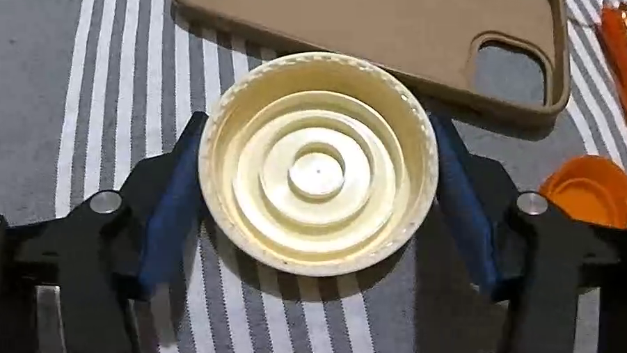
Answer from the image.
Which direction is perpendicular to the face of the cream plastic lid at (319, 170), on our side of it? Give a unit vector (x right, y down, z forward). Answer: x=0.06, y=-0.26, z=-0.96
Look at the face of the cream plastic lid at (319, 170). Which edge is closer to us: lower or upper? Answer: Lower.
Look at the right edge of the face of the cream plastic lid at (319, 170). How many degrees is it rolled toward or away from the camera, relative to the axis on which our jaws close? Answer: 3 deg away.
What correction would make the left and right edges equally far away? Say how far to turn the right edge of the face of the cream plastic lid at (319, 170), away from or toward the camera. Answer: Turn it 4 deg toward the camera.
